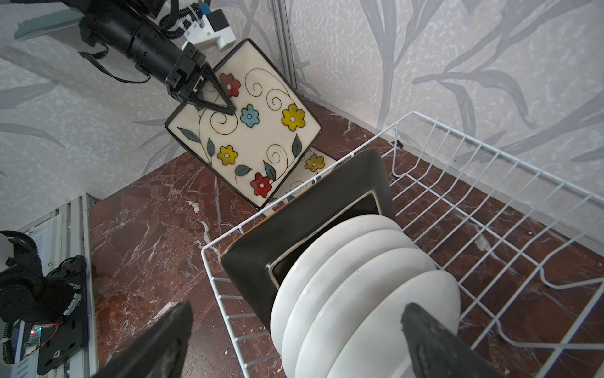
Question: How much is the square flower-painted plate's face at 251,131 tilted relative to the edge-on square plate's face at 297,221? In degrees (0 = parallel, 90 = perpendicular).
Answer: 14 degrees

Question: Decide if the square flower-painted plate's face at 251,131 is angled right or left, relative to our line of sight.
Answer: Right

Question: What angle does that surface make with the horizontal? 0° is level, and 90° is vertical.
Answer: 55 degrees

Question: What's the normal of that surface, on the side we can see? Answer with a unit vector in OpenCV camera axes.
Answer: [0.41, 0.10, -0.90]

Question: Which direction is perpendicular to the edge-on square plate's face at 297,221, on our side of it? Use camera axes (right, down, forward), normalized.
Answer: [0.26, -0.07, -0.96]

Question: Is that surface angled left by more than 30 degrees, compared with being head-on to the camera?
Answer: No

